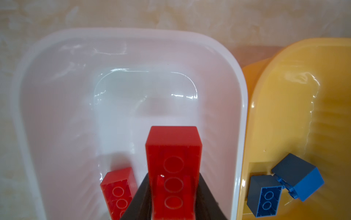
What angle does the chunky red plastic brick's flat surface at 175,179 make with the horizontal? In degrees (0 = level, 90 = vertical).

9 deg

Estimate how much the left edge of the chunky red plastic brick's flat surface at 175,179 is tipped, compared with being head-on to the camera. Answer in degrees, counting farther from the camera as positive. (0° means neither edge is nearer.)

2

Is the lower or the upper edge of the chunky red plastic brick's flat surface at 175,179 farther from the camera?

lower

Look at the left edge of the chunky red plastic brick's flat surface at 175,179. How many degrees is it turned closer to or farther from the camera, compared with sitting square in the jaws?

farther by 3 deg

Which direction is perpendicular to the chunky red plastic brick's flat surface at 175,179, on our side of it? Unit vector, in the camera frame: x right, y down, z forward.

(-0.02, 0.25, -0.97)

